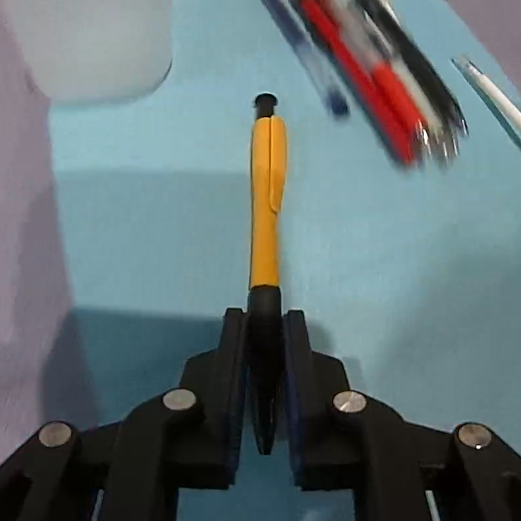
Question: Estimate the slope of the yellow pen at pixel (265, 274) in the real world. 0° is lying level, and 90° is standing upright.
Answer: 2 degrees

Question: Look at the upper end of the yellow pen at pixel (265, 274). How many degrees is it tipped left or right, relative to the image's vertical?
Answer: right by 1 degree

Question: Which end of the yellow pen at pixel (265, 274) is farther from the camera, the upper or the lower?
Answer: upper

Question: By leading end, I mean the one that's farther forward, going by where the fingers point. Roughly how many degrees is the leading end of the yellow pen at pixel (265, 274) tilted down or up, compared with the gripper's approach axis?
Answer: up by 48 degrees

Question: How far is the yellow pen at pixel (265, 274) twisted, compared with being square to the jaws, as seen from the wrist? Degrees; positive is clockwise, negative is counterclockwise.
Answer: 0

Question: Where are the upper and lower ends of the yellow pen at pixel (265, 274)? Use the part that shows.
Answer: (267, 93) and (264, 453)

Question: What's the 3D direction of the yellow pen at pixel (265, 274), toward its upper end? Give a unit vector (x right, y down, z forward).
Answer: [0.01, -0.93, 0.36]

